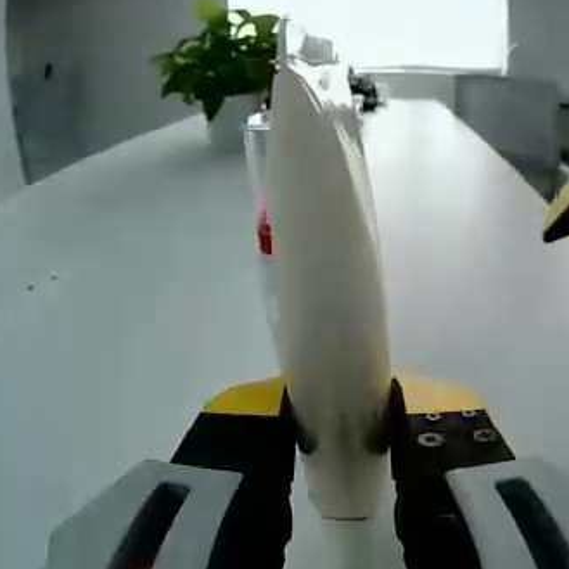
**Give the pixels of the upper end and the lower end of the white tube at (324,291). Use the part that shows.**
(299,59) and (353,519)

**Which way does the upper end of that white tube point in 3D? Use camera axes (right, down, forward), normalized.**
(-0.14, -0.93, -0.35)

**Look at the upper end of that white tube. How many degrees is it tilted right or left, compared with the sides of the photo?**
Left by 7 deg.

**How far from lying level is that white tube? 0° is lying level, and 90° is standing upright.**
77 deg.

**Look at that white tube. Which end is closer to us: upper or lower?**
The upper end.

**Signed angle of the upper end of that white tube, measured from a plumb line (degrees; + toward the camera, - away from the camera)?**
-13

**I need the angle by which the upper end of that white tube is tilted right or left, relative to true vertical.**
Left by 3 deg.

